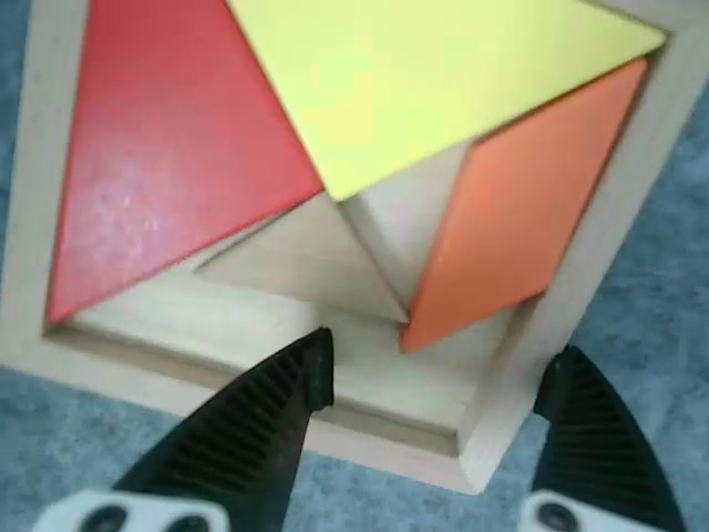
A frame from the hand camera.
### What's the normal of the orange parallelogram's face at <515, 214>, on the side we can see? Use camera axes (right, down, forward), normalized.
x=-0.04, y=0.33, z=-0.94

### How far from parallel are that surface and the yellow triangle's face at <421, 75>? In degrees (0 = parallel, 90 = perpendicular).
1 degree

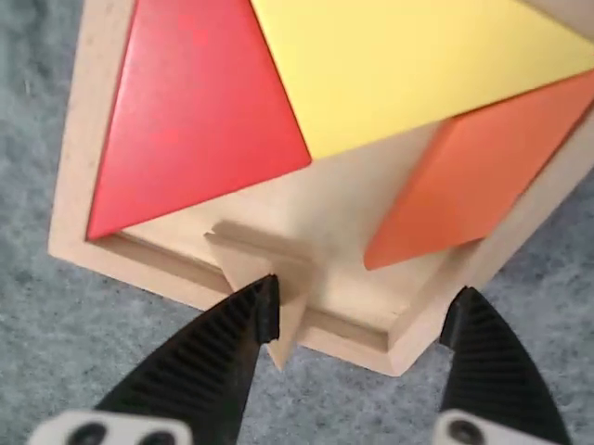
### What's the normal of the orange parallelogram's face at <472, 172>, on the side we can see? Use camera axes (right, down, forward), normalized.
x=-0.04, y=0.52, z=-0.85

